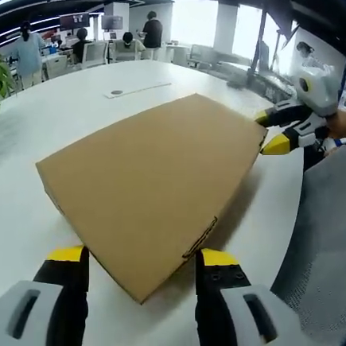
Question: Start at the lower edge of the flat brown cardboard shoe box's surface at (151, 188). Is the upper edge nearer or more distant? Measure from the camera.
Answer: More distant.

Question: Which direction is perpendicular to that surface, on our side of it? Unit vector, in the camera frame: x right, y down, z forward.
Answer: (0.16, -0.67, -0.72)

